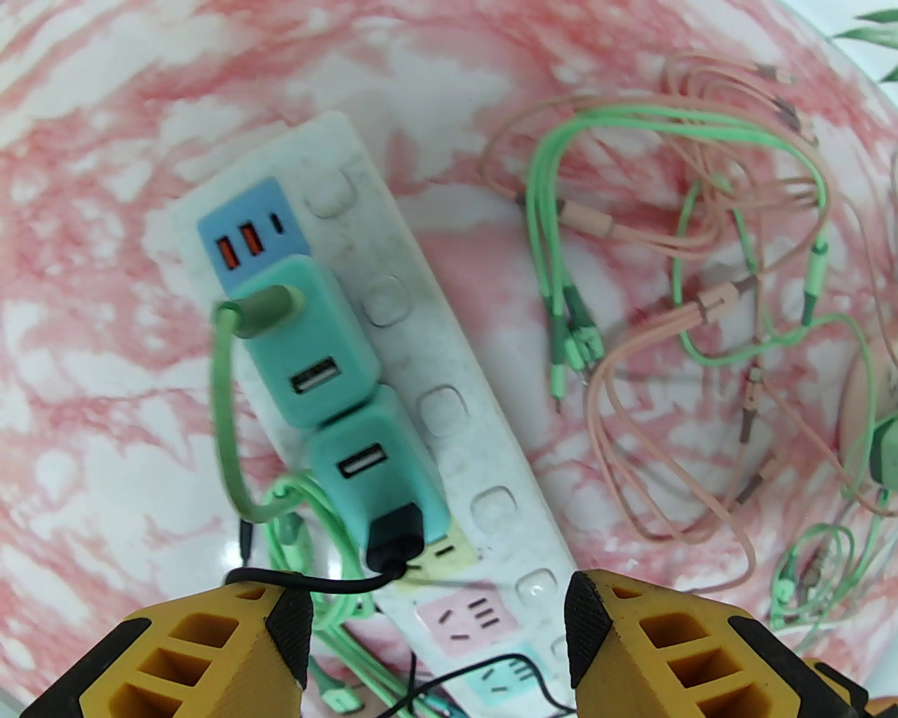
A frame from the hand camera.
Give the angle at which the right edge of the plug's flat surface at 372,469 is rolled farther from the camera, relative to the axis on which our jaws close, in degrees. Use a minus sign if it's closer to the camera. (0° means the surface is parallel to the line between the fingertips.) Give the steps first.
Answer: Normal (right, down, forward): x=0.13, y=-0.02, z=-0.99
Line between the fingertips: x=1.00, y=0.00, z=0.08
Result: 3
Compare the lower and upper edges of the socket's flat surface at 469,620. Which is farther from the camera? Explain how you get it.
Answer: Normal (right, down, forward): x=0.11, y=0.09, z=-0.99
Result: lower
